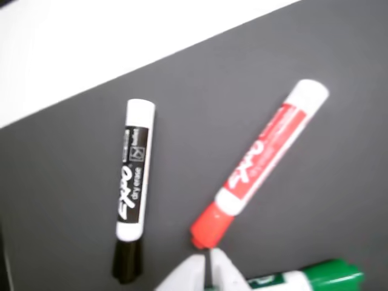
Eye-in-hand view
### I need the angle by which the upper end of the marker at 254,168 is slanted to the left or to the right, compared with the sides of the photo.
right by 37 degrees

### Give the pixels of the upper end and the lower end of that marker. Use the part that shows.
318,82 and 196,246

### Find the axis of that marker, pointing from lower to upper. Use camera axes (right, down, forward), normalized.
[0.59, -0.80, -0.01]

